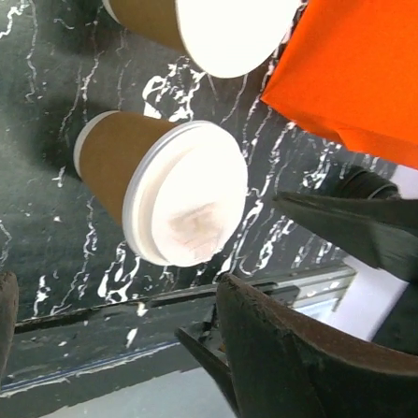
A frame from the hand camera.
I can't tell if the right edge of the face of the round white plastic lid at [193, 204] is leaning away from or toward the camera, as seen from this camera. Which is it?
Away from the camera.
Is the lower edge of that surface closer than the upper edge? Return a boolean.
False
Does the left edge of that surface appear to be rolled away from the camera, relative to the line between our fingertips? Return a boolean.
False
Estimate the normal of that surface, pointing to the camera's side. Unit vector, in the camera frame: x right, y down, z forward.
[0.72, 0.32, -0.62]
